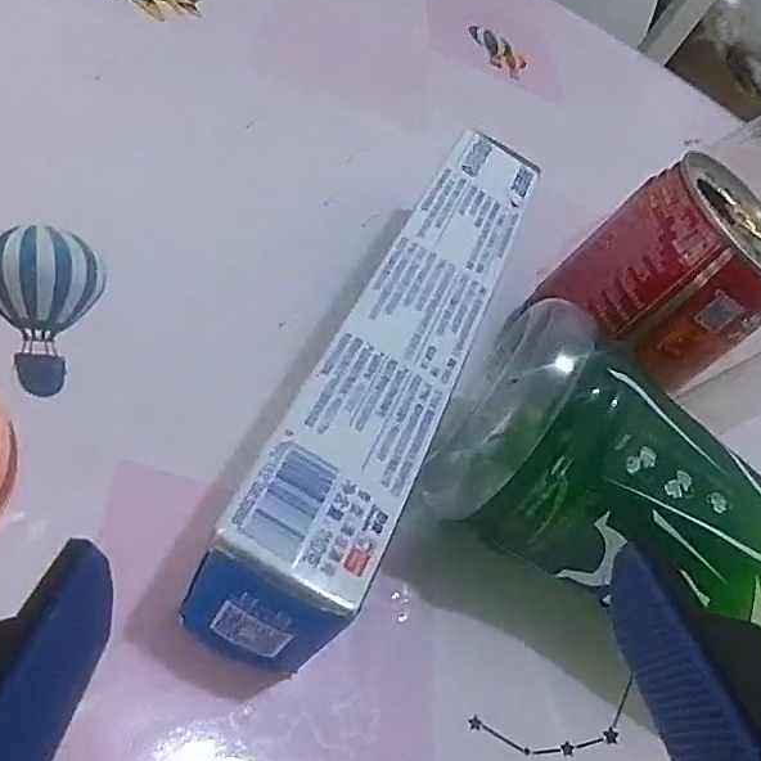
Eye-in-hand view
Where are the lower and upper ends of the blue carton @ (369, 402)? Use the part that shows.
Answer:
(234, 660) and (503, 143)
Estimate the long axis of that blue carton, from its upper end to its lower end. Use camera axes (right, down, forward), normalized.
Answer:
x=-0.34, y=0.65, z=-0.68
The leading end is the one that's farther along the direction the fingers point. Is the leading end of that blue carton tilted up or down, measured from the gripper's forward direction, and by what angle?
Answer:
27 degrees up
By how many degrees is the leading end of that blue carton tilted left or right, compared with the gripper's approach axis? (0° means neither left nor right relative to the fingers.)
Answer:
23 degrees right
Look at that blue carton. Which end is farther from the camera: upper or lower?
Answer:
The upper end
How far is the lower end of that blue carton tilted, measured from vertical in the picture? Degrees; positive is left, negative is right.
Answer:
28
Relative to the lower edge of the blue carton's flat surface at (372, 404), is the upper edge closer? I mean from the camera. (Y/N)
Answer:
N
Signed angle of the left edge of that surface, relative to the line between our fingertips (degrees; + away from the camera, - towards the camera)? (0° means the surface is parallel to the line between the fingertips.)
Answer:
-22
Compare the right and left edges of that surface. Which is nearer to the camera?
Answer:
The left edge
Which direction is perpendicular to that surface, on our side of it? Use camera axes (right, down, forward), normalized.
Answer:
x=0.40, y=-0.56, z=-0.72
